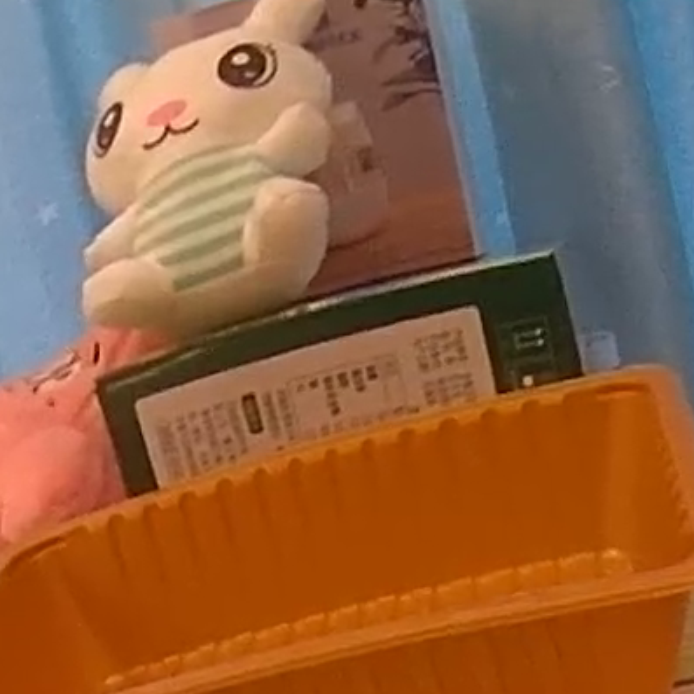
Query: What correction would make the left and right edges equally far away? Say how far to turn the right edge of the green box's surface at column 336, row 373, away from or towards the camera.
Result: turn it away from the camera by 11 degrees
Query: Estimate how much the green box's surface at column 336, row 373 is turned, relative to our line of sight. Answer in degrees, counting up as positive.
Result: -5
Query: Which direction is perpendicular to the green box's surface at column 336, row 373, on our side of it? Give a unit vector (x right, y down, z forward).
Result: (-0.19, 0.06, -0.98)
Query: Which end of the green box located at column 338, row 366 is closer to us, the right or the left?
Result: right
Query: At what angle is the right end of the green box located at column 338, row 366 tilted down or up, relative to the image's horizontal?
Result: up by 17 degrees
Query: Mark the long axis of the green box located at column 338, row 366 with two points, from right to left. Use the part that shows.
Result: column 570, row 307 and column 112, row 444
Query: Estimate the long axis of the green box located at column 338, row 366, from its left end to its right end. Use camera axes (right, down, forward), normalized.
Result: (0.94, -0.27, -0.20)
